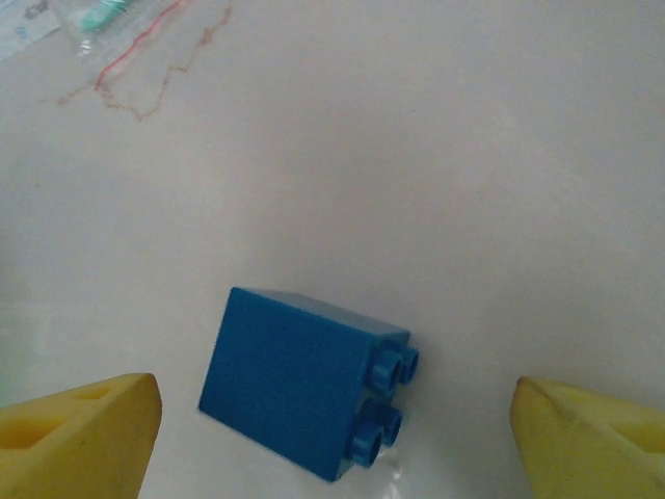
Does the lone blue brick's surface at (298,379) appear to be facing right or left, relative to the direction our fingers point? left
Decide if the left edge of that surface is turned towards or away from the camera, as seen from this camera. away from the camera
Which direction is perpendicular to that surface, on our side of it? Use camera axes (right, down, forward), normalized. [-0.41, -0.14, -0.90]
